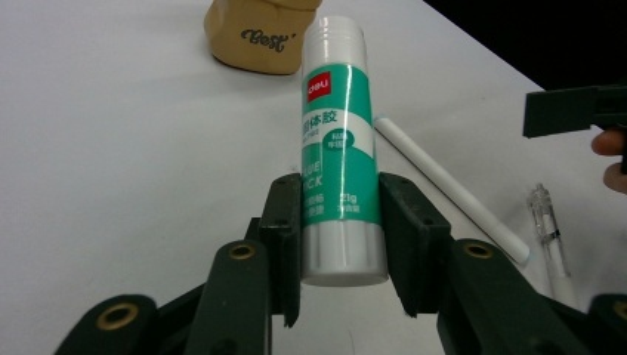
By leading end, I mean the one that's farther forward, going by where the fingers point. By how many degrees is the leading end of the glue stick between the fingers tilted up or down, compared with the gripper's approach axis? up by 48°
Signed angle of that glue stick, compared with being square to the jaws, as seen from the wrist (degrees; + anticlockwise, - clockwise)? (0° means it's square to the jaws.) 0
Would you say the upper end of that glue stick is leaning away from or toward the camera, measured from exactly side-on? away
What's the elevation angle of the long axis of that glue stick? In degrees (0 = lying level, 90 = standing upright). 17°
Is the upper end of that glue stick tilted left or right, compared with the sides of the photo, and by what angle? left by 2°
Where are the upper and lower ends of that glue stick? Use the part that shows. 333,16 and 341,286
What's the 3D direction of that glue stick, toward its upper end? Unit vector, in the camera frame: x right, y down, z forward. [0.00, -0.92, 0.40]
